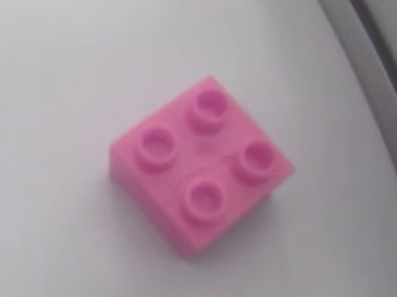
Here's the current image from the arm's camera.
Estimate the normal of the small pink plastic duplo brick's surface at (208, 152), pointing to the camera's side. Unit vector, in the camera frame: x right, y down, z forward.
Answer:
x=0.14, y=-0.32, z=-0.94
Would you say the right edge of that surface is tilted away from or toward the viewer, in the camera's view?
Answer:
Away
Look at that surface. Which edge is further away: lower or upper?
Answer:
Upper
